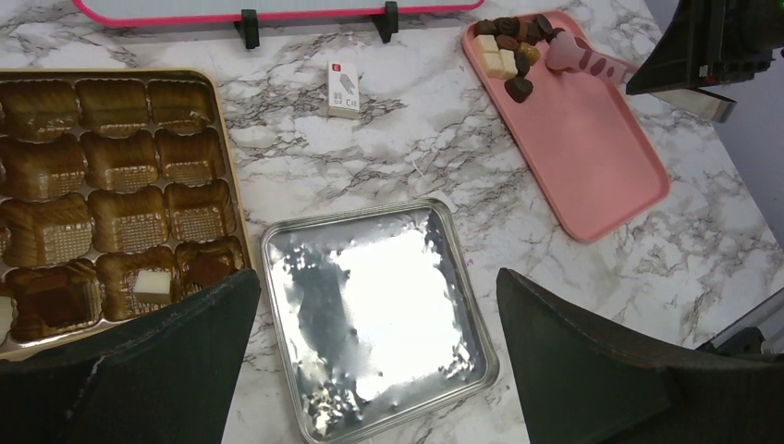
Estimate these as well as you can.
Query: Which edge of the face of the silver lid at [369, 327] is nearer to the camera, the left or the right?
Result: the left edge
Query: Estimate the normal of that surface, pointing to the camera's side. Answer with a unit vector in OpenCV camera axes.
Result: (0.35, -0.31, -0.88)
